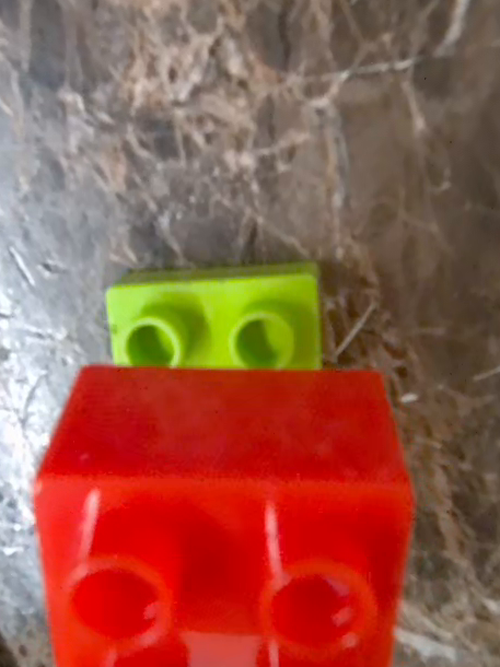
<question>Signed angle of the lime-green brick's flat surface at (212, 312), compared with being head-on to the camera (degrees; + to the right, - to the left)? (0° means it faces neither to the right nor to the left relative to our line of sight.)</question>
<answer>-10</answer>
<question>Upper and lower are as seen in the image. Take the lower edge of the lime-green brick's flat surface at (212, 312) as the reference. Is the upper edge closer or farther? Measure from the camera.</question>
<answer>closer</answer>
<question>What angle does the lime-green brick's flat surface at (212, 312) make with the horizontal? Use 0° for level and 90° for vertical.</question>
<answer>6 deg</answer>
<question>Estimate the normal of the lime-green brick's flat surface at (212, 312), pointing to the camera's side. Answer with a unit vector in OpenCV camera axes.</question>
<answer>(-0.13, 0.18, -0.97)</answer>
